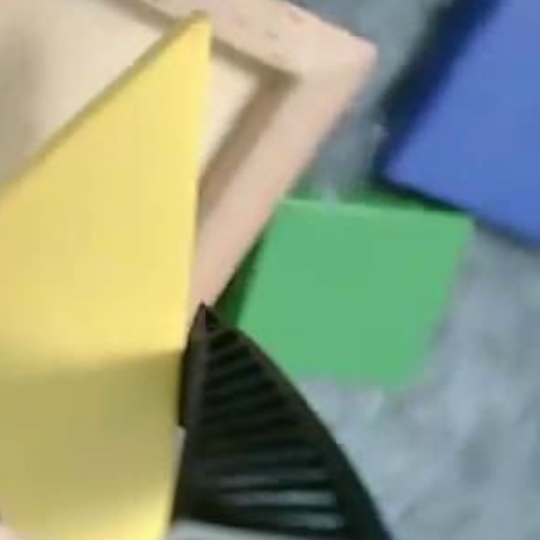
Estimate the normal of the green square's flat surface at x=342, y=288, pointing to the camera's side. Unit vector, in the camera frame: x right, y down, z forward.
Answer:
[0.27, 0.58, -0.77]
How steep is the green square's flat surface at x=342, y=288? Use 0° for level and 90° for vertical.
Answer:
1°
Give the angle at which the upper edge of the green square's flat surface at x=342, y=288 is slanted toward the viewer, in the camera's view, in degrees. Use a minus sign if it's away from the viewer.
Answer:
39
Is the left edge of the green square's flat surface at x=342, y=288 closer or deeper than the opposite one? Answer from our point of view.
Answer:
closer
